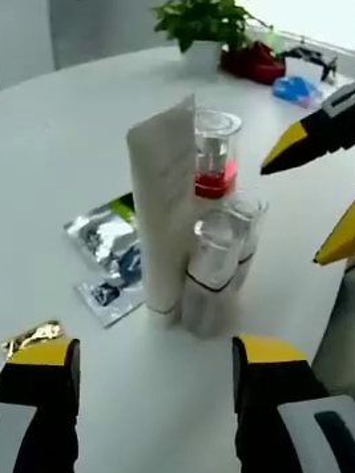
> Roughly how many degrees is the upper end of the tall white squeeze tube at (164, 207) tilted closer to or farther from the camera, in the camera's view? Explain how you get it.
Ends: upper (164, 95); lower (161, 319)
Axis, lower to upper (right, down, forward): x=0.05, y=-0.73, z=-0.68
Result: 45° closer to the camera
